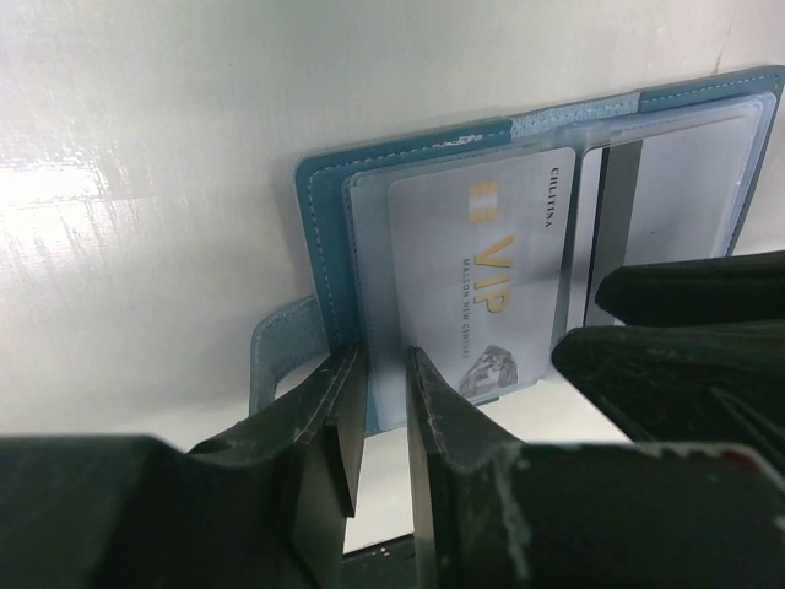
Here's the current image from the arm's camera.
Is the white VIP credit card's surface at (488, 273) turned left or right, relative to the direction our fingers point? right
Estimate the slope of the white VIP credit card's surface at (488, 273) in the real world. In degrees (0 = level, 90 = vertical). 3 degrees
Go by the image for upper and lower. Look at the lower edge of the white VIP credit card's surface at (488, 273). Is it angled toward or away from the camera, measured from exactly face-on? away from the camera
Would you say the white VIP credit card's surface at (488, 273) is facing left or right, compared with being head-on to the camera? right
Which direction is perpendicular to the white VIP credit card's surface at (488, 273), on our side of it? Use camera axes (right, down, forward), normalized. x=0.28, y=0.53, z=-0.80
